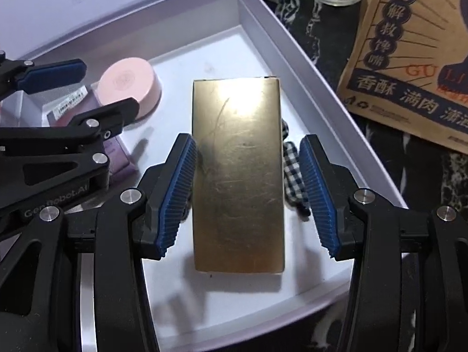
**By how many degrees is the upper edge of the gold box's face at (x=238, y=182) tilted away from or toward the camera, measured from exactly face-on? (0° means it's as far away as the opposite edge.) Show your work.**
Normal (right, down, forward): x=-0.10, y=0.05, z=-0.99
Result: Toward by 4°

